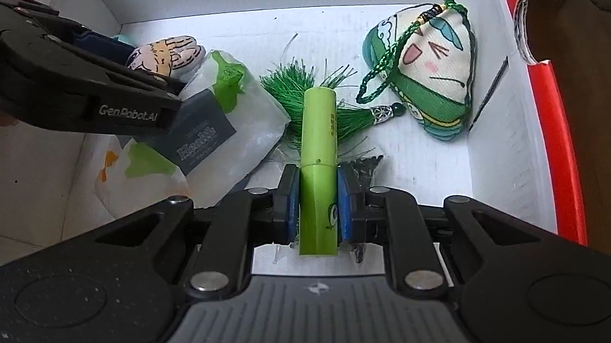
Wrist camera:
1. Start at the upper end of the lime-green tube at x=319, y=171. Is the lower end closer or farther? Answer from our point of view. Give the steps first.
Ends: lower x=317, y=255; upper x=320, y=86
Axis, upper to lower (right, down, forward): (-0.03, 0.93, -0.36)
Result: closer
